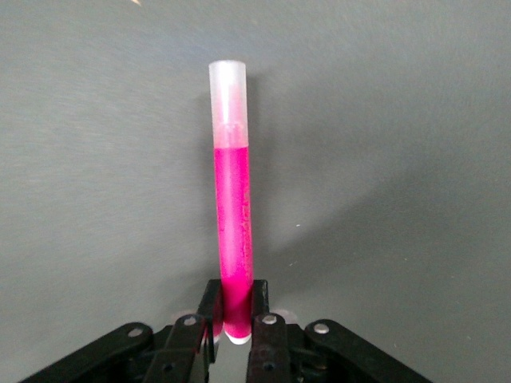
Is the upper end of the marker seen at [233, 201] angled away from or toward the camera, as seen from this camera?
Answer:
Toward the camera.
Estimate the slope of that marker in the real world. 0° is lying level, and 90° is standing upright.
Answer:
2°.
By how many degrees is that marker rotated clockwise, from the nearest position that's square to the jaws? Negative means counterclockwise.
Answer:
-1
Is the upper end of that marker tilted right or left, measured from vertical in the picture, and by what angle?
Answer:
3° left.
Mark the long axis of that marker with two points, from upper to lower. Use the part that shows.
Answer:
[226, 60] and [240, 343]
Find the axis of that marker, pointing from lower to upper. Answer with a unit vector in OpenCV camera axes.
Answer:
x=-0.04, y=-0.98, z=-0.17
